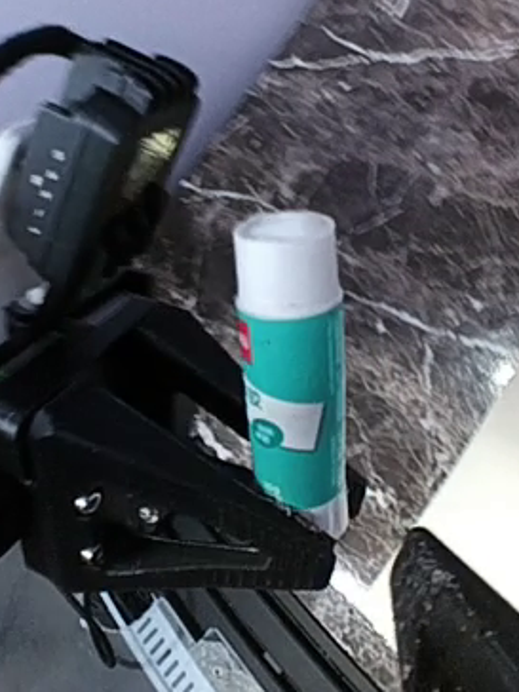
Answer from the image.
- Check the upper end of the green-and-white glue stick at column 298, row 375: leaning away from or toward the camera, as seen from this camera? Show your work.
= Ends: upper column 280, row 212; lower column 312, row 538
Axis, lower to upper (right, down, forward): x=-0.12, y=-0.90, z=-0.43
Result: toward
